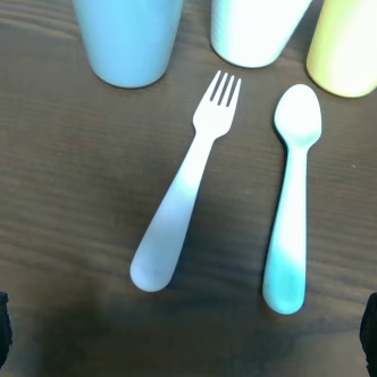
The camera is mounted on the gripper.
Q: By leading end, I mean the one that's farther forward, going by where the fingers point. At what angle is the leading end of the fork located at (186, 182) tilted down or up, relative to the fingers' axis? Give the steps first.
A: Ends: upper (228, 74); lower (143, 290)
Axis, lower to upper (right, down, forward): x=0.31, y=-0.79, z=0.53
Fingers: x=-0.02, y=-0.45, z=0.89
Result: 30 degrees up
